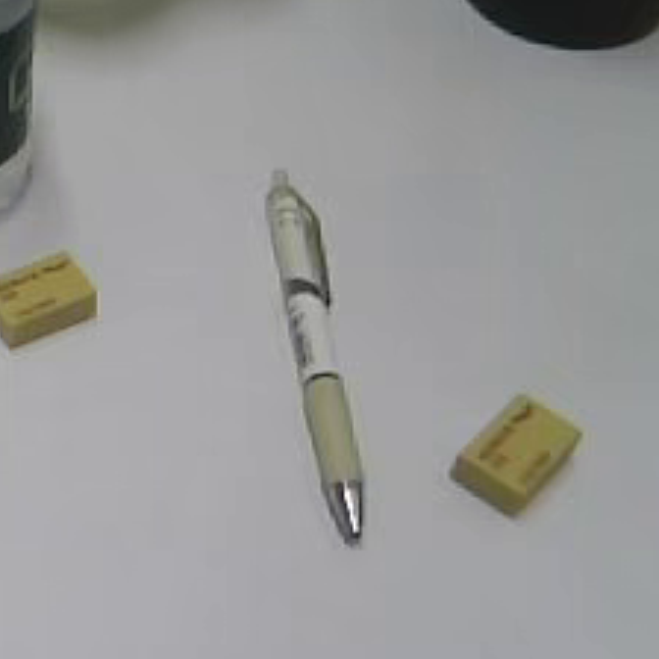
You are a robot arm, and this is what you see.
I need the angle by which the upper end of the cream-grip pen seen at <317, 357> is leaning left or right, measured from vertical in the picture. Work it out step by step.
Ends: upper <282, 170>; lower <353, 543>
Result: Left by 11 degrees

